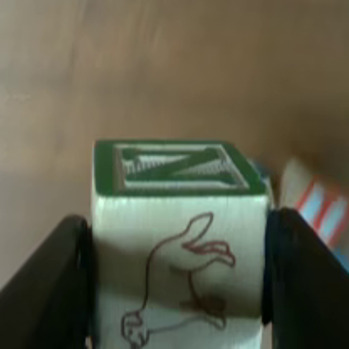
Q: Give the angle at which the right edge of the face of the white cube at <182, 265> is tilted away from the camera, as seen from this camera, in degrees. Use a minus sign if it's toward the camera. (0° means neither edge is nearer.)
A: 6
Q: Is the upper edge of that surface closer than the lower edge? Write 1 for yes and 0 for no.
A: 1
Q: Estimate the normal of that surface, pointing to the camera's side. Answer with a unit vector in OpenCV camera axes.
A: x=0.07, y=0.40, z=-0.91
